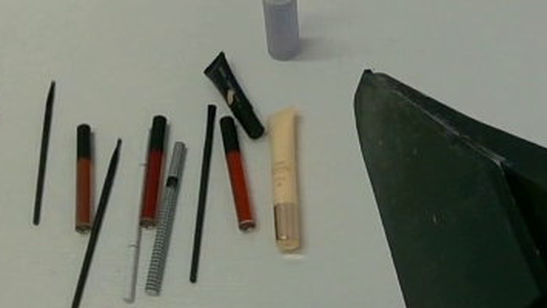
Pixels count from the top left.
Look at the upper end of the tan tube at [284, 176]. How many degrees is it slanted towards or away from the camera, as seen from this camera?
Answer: away by 34°
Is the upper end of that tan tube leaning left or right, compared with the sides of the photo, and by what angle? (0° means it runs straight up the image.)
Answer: left by 2°
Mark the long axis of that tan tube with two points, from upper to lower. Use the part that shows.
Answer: [281, 107] and [287, 250]
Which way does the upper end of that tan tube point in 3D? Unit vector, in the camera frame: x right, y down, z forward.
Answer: [-0.01, -0.82, 0.58]
